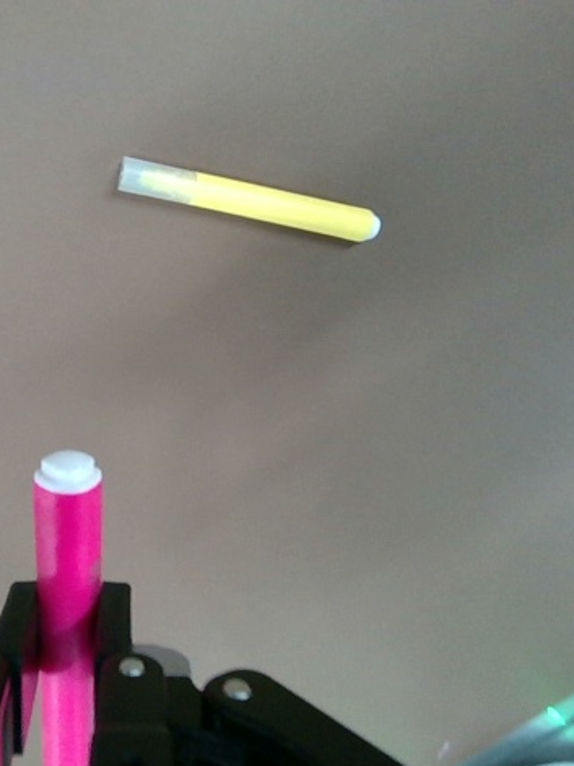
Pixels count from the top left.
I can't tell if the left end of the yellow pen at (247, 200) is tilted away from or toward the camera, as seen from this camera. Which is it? toward
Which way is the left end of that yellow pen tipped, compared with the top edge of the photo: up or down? up
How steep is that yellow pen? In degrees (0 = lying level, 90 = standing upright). 1°
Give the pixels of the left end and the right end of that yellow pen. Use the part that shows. (120, 173) and (380, 229)
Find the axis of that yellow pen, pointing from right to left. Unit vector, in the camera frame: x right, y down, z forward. [-0.90, -0.15, -0.42]
